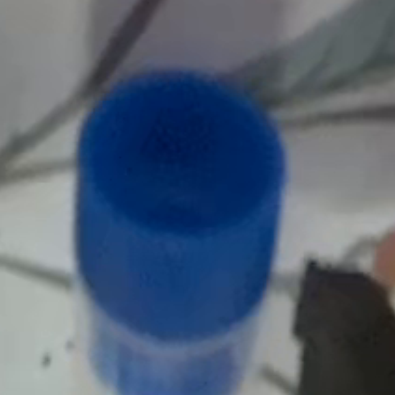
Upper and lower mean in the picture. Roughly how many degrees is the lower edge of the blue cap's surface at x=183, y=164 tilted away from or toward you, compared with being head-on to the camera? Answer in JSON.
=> {"direction": "toward", "degrees": 24}
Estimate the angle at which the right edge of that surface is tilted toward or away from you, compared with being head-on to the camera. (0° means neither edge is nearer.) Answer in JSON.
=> {"direction": "toward", "degrees": 2}
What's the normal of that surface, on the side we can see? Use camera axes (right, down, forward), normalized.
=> x=-0.03, y=-0.39, z=-0.92
